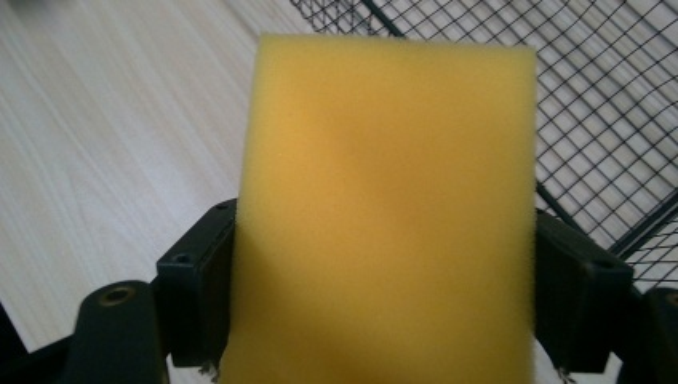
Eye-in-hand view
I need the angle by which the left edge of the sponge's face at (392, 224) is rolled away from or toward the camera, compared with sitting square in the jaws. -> 2° away from the camera.
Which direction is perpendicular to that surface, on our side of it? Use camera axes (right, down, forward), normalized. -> [-0.03, -0.03, -1.00]
